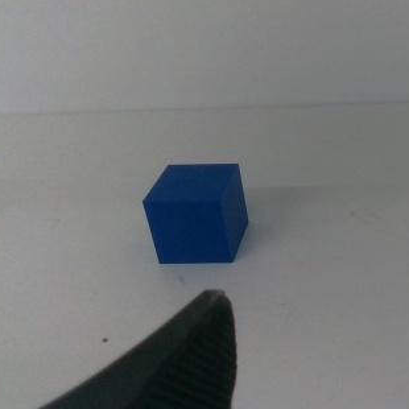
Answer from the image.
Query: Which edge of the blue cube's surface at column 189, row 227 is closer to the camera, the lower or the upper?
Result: upper
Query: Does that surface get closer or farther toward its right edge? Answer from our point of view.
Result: closer
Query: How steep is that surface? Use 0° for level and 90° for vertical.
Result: 89 degrees
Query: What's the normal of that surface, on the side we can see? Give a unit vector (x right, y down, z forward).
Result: x=-0.23, y=0.55, z=-0.80
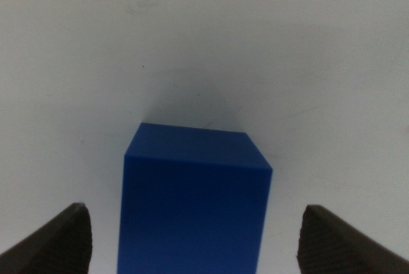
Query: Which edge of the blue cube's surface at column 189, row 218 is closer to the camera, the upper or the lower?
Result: upper
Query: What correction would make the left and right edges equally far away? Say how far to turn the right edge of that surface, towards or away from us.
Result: turn it 1 degree towards us
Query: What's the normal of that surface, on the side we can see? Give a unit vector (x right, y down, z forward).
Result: x=0.06, y=0.26, z=-0.96
